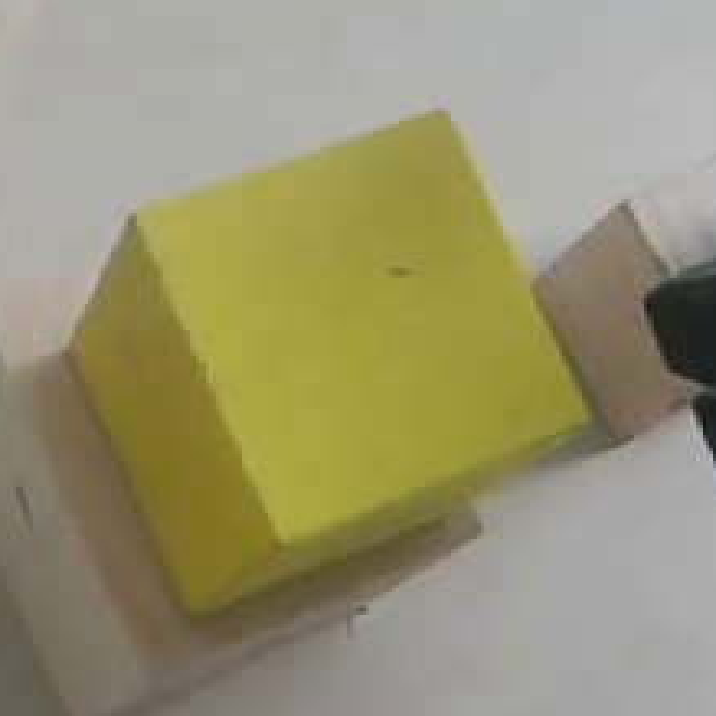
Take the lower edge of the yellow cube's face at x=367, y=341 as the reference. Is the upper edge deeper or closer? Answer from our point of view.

deeper

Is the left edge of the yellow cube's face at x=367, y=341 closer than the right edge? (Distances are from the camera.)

yes

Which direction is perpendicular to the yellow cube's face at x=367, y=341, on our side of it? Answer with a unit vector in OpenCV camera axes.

x=0.35, y=-0.37, z=-0.86

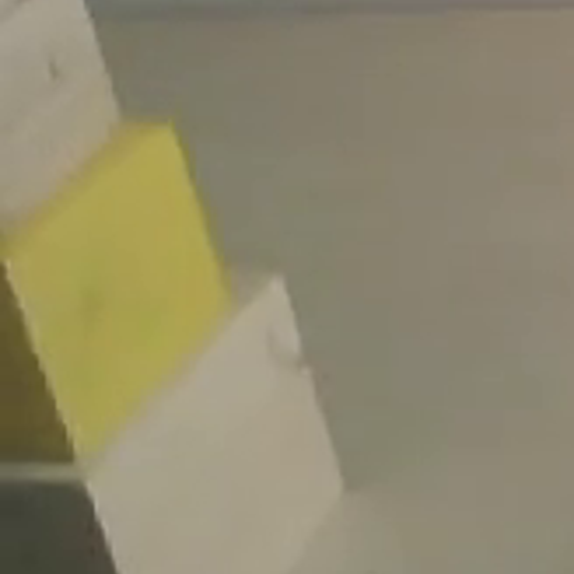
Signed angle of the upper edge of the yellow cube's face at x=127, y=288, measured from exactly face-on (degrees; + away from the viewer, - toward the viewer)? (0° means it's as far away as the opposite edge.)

-3

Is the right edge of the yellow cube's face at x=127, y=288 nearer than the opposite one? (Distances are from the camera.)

no

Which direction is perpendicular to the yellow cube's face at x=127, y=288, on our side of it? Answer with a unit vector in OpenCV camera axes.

x=0.81, y=0.03, z=-0.58

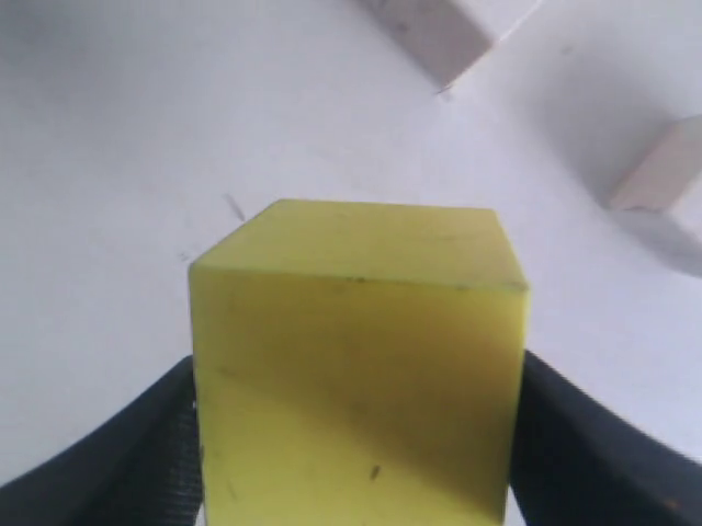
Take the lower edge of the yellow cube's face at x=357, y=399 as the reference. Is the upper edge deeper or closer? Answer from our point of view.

closer

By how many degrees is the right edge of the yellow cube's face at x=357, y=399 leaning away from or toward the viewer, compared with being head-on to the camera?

toward by 7°

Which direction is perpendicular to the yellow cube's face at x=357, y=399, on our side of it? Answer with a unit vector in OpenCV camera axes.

x=-0.11, y=0.31, z=-0.94

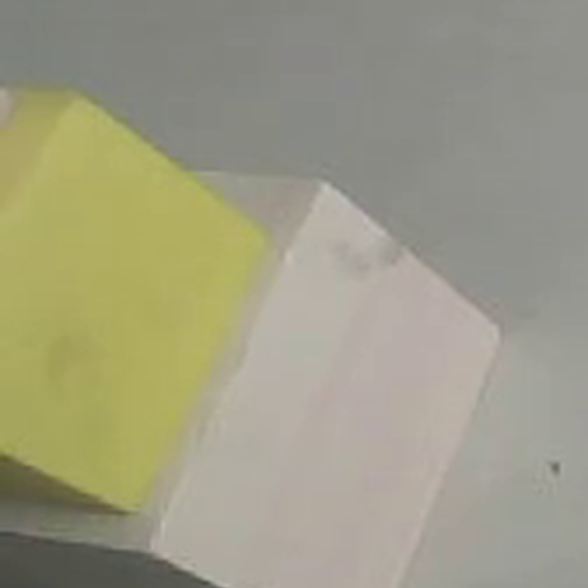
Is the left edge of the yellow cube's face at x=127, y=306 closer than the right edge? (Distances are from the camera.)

yes

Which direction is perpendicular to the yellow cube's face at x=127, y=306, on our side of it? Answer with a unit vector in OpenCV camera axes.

x=0.74, y=0.08, z=-0.66

